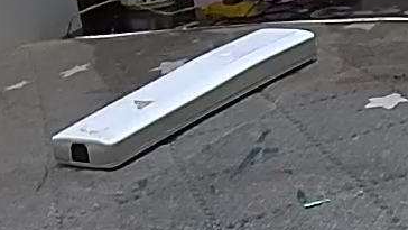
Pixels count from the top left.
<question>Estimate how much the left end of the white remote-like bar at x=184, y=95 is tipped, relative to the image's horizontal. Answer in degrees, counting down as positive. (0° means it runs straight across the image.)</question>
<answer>28</answer>
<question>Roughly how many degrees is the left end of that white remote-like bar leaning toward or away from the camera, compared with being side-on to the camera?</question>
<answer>41° toward the camera.</answer>
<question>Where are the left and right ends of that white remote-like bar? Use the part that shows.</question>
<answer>x=60, y=164 and x=312, y=32</answer>
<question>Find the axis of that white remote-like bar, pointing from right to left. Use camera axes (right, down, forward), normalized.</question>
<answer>[-0.67, 0.36, -0.65]</answer>
